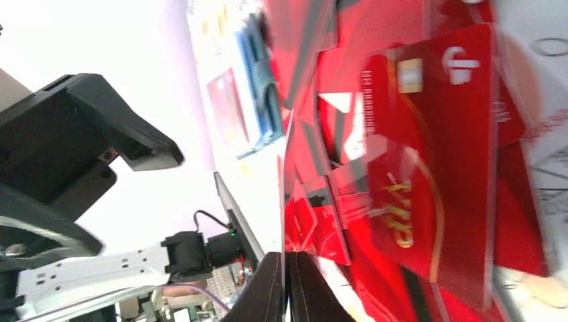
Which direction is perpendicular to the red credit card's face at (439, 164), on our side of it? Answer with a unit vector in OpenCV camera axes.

[-0.92, 0.20, -0.34]

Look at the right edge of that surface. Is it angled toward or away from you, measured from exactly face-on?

toward me

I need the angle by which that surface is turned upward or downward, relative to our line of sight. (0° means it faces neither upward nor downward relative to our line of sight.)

16° downward

